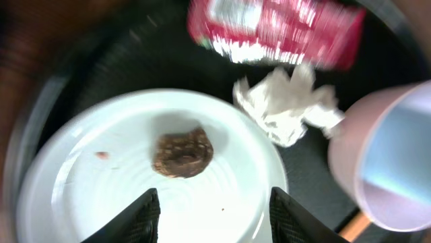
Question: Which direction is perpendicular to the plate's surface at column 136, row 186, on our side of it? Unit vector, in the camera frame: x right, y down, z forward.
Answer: (0.21, 0.22, -0.95)

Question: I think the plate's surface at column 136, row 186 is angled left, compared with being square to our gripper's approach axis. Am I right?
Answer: no

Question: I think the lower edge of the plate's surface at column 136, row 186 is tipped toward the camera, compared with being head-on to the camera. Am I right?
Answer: no

